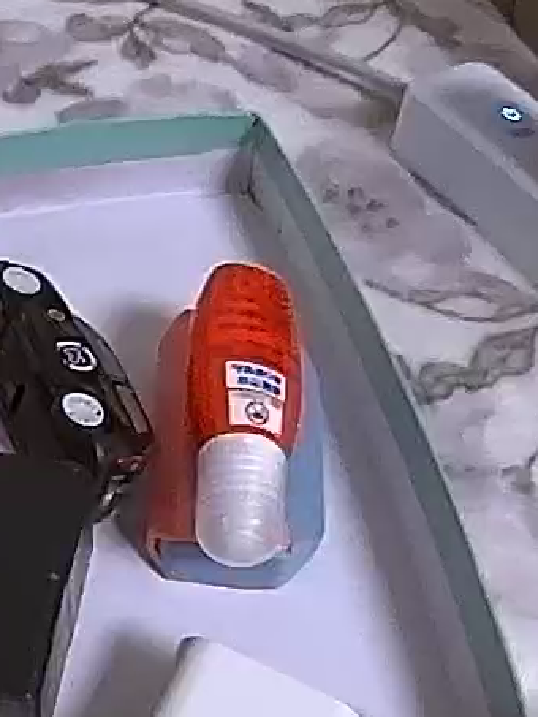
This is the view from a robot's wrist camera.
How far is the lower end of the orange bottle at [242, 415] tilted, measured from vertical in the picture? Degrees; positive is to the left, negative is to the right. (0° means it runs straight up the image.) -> 2
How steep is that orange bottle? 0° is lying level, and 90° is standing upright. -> 4 degrees
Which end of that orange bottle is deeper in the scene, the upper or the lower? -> upper
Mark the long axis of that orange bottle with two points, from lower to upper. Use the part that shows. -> [236, 566] and [244, 264]
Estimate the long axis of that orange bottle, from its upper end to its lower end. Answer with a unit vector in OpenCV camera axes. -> x=-0.01, y=0.80, z=-0.59
